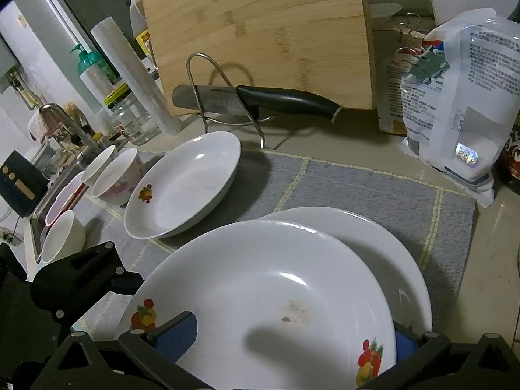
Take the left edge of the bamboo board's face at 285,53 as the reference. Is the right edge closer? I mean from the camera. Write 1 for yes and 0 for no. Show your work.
Normal (right, down, forward): [-0.63, 0.46, -0.62]
Result: 1
